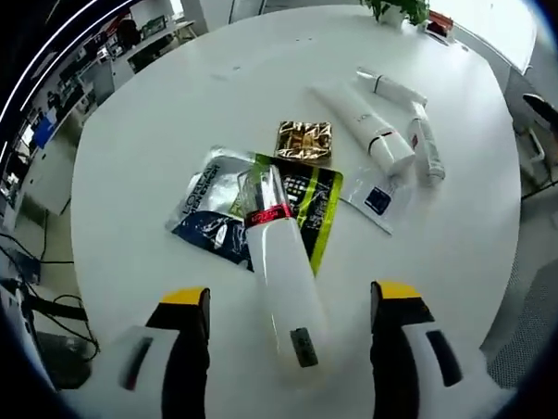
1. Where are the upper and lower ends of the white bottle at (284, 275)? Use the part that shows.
(257, 166) and (315, 380)
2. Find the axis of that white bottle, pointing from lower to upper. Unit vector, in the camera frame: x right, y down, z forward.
[-0.24, -0.88, 0.42]
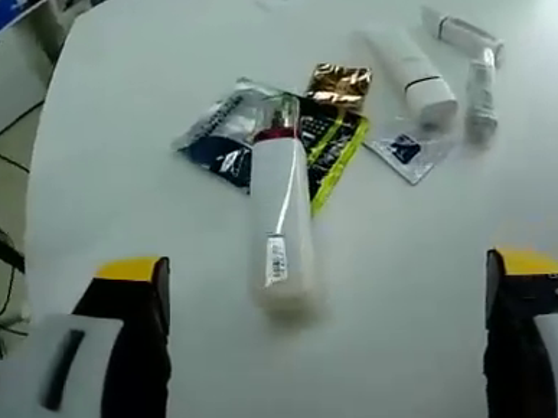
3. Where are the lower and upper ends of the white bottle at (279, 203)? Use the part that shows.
(285, 311) and (277, 94)
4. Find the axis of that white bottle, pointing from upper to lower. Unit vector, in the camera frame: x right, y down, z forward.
[0.02, 0.89, -0.45]
